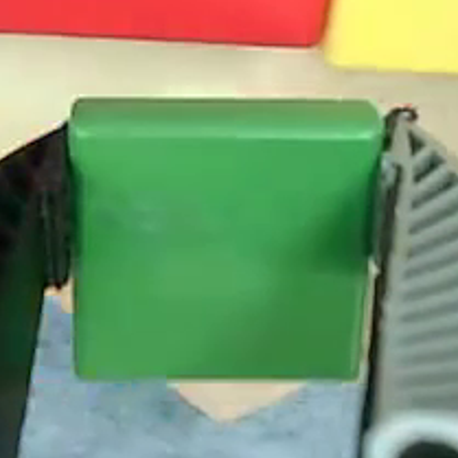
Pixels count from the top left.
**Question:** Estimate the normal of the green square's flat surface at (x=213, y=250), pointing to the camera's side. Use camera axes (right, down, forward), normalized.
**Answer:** x=0.02, y=0.53, z=-0.85

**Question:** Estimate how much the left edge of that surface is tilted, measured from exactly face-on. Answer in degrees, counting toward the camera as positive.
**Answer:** 1

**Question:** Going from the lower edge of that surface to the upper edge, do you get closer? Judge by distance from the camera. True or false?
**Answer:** True.

